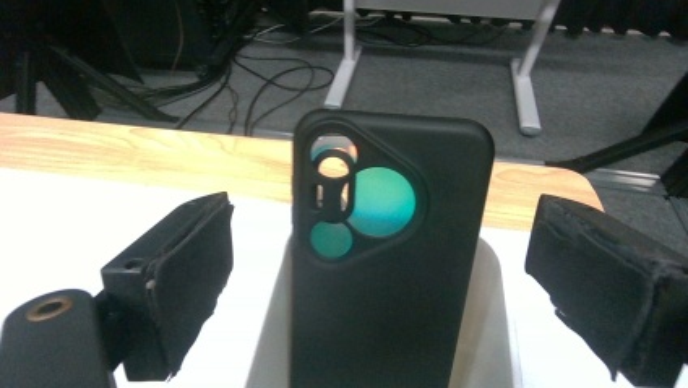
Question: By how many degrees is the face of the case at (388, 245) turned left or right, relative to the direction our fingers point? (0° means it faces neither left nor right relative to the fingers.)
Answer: 6° left

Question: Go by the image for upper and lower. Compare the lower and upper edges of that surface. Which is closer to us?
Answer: the upper edge

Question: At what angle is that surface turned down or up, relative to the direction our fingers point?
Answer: 4° up

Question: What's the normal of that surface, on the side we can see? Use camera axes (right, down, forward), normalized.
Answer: [-0.09, 0.24, -0.97]

